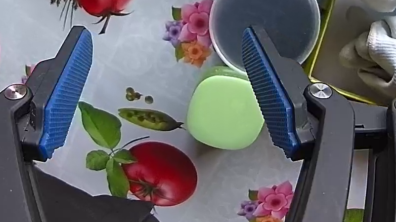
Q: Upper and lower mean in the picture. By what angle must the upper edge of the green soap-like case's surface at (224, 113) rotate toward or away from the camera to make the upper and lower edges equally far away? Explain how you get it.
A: Normal (right, down, forward): (-0.16, 0.20, -0.97)
Result: Turn it away from the camera by 12°.
